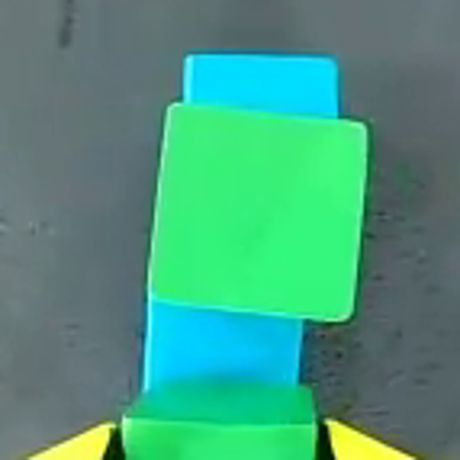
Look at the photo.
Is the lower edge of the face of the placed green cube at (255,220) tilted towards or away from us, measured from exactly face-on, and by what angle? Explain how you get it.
Normal (right, down, forward): x=-0.02, y=0.02, z=-1.00
Result: 0°.
